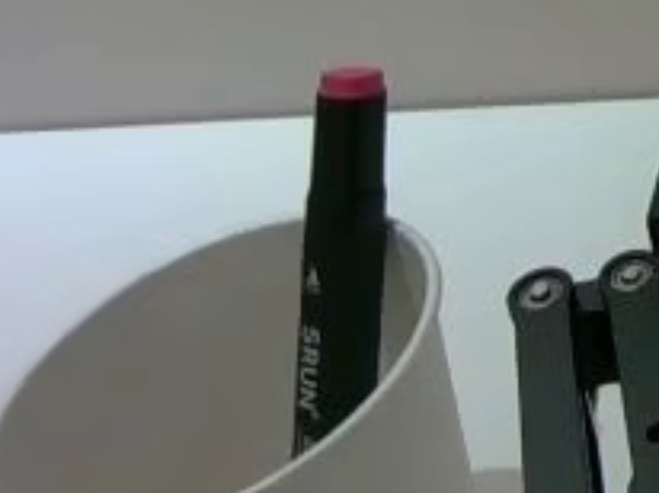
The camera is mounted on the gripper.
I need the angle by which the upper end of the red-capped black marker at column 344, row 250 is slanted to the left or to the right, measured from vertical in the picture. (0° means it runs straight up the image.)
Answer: 5° right.
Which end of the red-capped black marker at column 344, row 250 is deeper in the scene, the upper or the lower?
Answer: Lower.
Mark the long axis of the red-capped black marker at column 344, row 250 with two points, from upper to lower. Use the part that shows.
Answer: column 358, row 68 and column 328, row 449
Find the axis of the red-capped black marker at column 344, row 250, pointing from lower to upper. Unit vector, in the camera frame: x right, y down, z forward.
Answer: x=0.00, y=-0.96, z=-0.30
